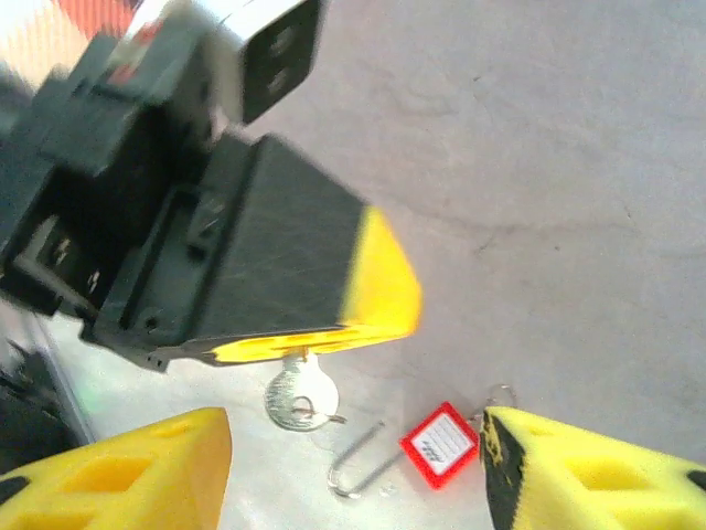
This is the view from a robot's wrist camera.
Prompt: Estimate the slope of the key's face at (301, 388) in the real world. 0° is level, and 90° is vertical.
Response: 27 deg

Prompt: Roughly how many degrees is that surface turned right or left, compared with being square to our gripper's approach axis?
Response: 11 deg right

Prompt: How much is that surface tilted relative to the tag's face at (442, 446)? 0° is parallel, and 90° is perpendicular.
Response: 28 deg

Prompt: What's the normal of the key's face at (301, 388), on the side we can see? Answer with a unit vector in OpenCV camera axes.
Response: (0.14, -0.27, -0.95)

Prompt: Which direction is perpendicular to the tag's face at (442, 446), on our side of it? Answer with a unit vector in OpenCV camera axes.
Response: (-0.30, -0.43, -0.85)

